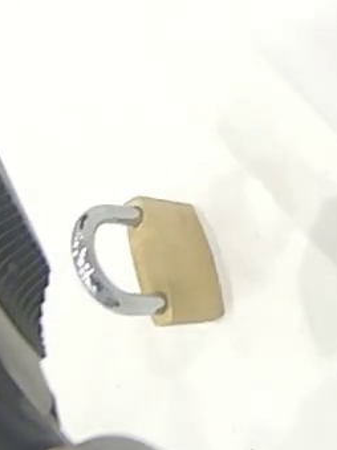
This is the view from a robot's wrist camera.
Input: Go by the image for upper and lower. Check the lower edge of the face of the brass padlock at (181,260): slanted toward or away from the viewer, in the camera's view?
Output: Toward.
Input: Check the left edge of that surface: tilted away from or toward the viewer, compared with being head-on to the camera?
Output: Toward.
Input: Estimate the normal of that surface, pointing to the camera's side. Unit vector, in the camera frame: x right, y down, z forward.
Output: (0.72, -0.38, -0.58)
